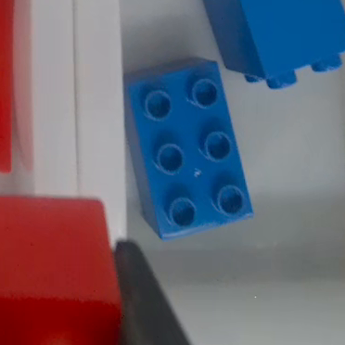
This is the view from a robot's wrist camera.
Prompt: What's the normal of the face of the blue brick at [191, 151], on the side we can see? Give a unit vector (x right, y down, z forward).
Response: (0.30, 0.22, -0.93)

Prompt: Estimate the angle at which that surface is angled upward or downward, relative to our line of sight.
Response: 11 degrees downward

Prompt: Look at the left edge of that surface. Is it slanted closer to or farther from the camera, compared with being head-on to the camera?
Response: closer to the camera

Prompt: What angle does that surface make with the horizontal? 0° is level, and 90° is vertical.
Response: 1 degree

